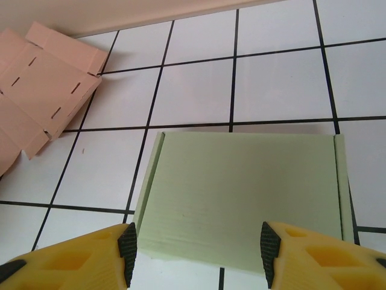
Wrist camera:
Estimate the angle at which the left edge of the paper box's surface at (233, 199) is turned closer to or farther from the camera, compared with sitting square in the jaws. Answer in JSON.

{"direction": "farther", "degrees": 14}

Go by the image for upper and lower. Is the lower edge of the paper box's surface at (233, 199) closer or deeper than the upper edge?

Closer

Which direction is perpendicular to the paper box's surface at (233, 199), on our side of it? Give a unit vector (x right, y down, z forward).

[-0.27, -0.46, -0.85]

